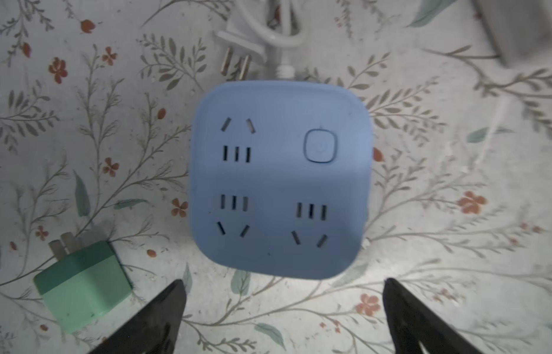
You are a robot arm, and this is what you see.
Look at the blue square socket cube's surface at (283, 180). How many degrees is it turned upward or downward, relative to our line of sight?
down by 6 degrees
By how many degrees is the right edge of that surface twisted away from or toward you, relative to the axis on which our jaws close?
toward by 7 degrees
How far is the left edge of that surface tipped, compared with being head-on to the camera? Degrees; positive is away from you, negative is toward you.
7
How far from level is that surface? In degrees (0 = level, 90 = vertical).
1 degree
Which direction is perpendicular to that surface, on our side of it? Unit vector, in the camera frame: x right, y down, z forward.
(-0.16, 0.09, -0.98)
